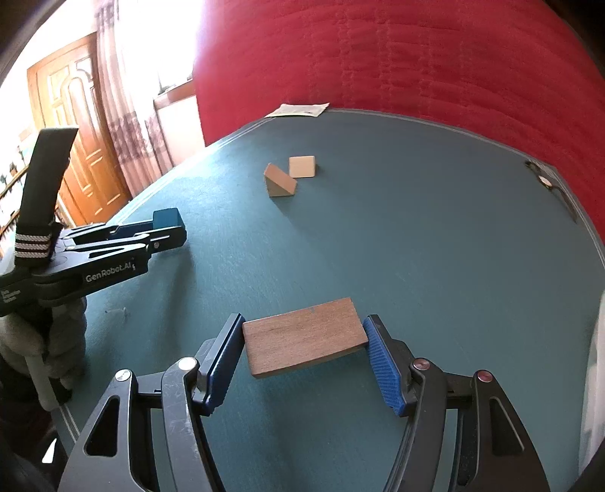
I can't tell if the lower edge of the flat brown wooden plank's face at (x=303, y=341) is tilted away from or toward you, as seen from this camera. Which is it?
Toward.
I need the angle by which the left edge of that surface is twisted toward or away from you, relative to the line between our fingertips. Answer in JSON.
{"direction": "away", "degrees": 1}
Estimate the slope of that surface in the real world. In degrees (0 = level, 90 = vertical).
6°.
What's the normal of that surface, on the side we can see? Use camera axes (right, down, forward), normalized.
(-0.01, -0.69, -0.72)
